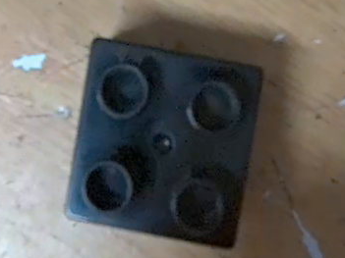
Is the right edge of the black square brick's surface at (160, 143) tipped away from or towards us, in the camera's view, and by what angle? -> 1 degree towards.
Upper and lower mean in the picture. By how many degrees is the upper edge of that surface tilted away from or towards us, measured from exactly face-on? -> 7 degrees towards.
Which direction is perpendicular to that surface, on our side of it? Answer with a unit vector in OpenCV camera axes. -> x=-0.01, y=0.10, z=-1.00
